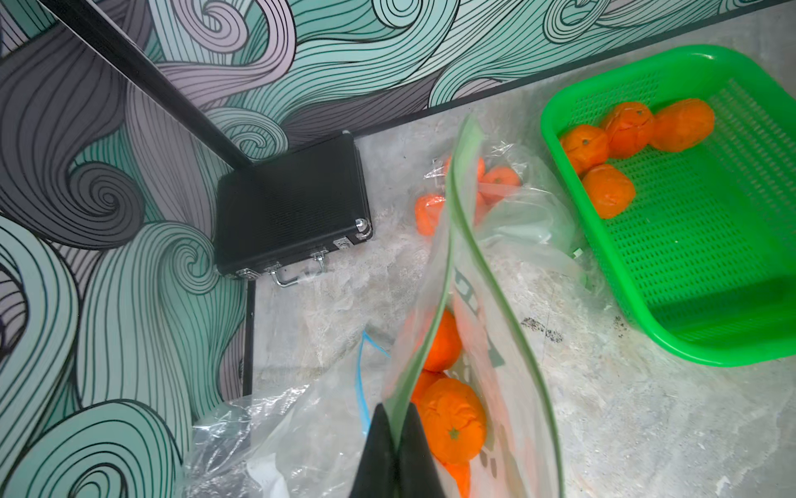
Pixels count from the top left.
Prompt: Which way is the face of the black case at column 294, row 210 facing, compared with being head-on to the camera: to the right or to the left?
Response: Left

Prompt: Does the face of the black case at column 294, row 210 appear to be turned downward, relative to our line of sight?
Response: Nope

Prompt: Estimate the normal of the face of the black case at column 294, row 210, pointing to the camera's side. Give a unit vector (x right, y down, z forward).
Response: (-0.22, -0.35, -0.91)

